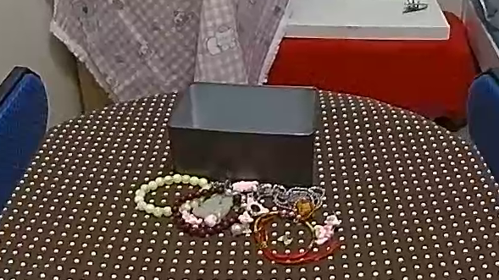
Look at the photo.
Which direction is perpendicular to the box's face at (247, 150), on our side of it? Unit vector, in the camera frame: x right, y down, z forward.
[-0.15, 0.55, -0.83]
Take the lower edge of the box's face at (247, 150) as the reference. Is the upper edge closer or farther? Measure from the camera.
Closer.
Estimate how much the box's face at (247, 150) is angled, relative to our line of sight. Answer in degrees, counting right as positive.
-10
